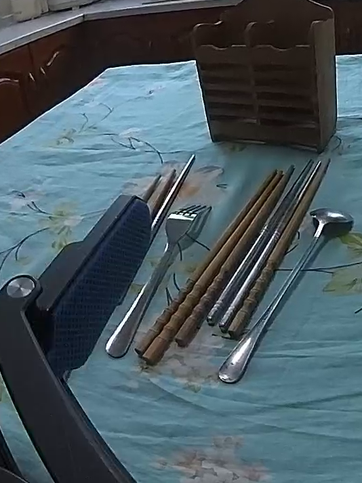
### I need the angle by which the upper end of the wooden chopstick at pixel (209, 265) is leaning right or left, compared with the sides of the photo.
right by 37°

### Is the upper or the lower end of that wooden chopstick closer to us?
lower

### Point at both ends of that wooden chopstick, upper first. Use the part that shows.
(279, 171) and (139, 356)

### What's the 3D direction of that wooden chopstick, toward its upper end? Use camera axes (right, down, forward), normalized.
[0.54, -0.62, 0.57]

